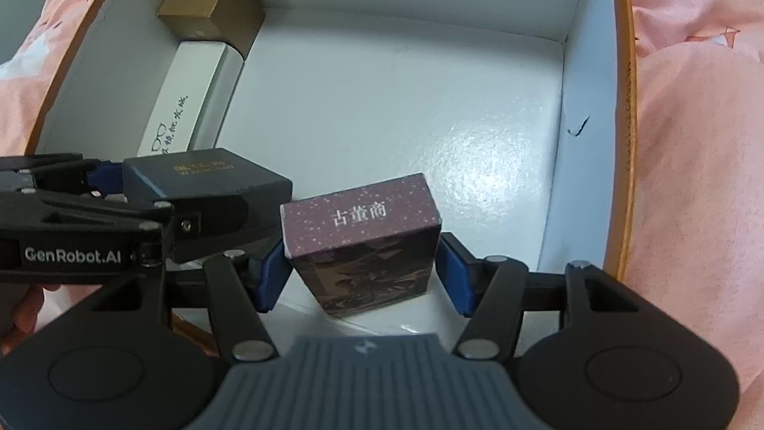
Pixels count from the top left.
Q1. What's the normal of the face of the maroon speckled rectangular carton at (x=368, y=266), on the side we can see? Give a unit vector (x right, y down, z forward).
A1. [0.23, 0.83, -0.51]

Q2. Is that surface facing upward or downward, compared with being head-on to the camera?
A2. Downward.

